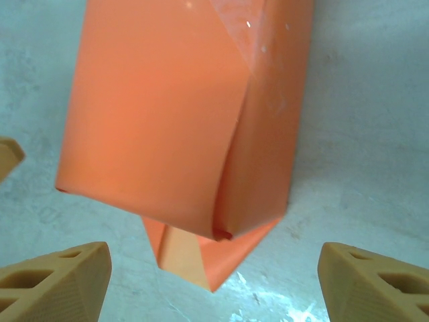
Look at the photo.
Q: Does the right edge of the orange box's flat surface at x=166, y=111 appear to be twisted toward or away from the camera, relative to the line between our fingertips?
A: toward the camera
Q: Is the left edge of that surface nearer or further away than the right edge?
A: further away
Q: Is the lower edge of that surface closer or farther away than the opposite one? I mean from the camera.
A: closer
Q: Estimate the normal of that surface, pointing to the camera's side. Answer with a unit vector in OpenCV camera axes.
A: [-0.50, -0.10, -0.86]
